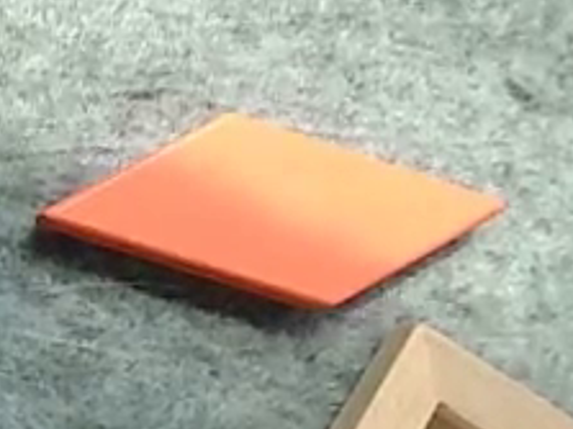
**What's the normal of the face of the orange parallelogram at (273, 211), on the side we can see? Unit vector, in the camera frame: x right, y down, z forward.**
(0.40, -0.15, -0.90)

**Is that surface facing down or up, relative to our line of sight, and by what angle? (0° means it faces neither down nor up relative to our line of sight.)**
up by 10 degrees

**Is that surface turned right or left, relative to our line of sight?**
right

